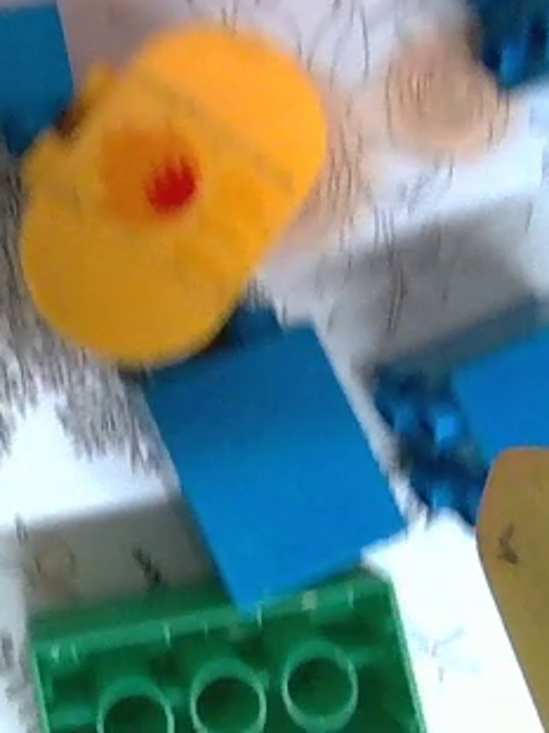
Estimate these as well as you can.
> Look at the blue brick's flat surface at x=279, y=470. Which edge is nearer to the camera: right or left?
left
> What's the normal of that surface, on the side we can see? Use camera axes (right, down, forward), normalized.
x=0.27, y=0.05, z=-0.96
